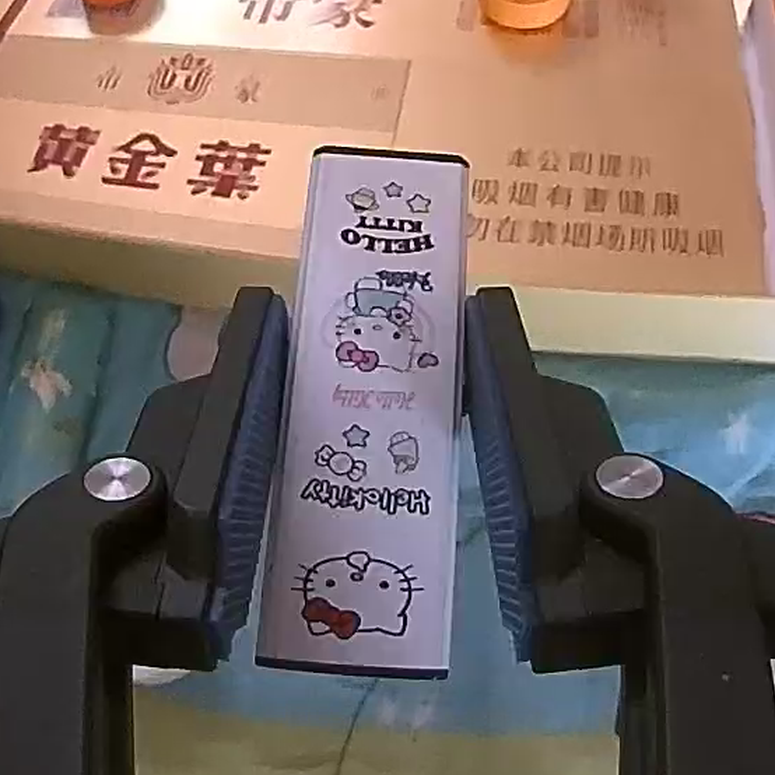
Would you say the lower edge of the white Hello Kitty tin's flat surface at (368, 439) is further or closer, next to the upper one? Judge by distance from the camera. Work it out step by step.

Normal (right, down, forward): (0.03, -0.27, -0.96)
Result: closer

